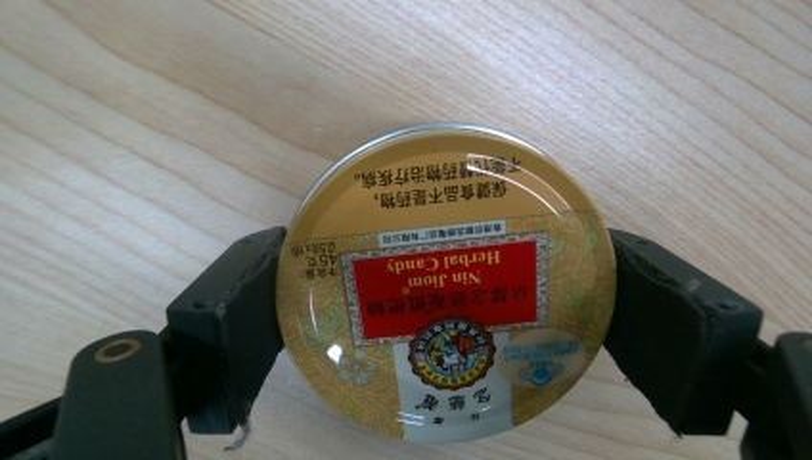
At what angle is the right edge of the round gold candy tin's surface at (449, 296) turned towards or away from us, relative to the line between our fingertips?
away from us by 2°
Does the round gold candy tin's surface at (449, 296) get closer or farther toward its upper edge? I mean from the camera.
closer
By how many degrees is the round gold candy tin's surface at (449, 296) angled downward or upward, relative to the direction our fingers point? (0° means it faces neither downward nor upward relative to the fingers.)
upward by 1°
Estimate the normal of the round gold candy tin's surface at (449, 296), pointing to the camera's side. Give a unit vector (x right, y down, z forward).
[0.04, 0.29, -0.96]
